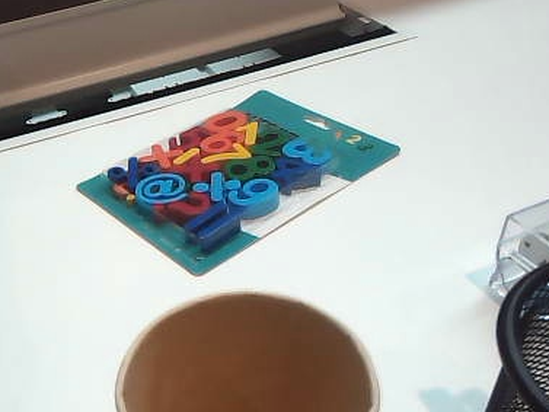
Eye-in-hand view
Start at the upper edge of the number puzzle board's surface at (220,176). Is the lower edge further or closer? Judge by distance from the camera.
Closer

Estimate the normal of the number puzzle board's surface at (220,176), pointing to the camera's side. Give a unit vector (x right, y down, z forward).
[0.01, -0.80, -0.60]

